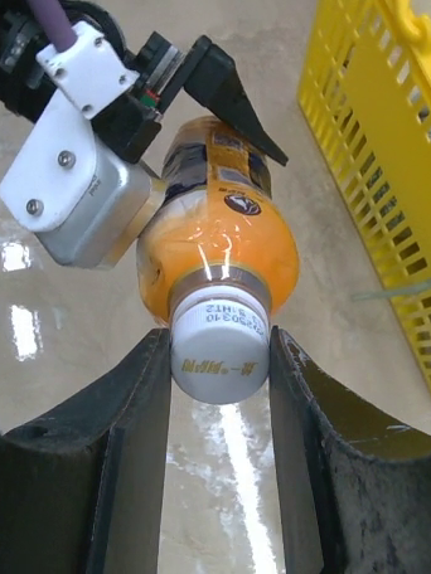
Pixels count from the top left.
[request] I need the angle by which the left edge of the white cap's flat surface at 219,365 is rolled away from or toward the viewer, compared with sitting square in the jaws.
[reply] 6° toward
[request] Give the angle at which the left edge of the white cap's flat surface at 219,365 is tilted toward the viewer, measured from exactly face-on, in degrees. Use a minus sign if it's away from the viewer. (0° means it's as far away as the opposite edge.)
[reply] 7
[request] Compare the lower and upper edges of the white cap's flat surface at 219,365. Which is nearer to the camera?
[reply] Upper
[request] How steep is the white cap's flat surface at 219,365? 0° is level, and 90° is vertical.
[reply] 45°
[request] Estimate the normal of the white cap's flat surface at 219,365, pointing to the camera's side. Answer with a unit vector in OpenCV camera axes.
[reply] x=0.08, y=0.51, z=-0.86
